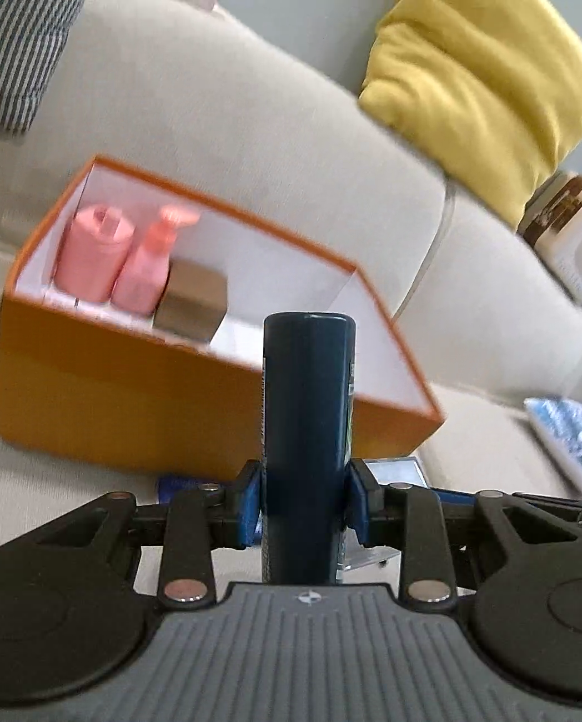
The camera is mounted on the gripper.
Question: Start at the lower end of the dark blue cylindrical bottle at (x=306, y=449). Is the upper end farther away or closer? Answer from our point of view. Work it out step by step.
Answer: Ends: upper (x=314, y=311); lower (x=298, y=585)
Axis, lower to upper (right, down, forward): (0.05, -0.99, -0.15)
Result: Closer

